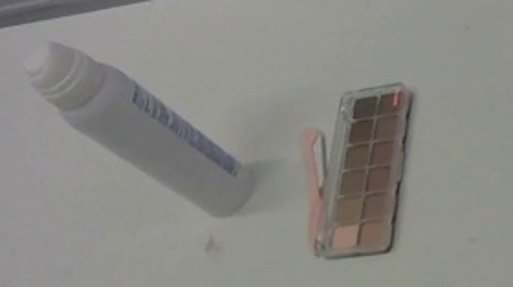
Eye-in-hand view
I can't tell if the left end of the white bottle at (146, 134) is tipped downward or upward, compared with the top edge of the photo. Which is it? Up.
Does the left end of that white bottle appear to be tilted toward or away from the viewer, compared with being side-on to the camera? Toward.
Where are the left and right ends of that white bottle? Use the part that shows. (32, 53) and (244, 203)
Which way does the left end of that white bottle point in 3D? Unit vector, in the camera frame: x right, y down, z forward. x=-0.59, y=-0.52, z=-0.61
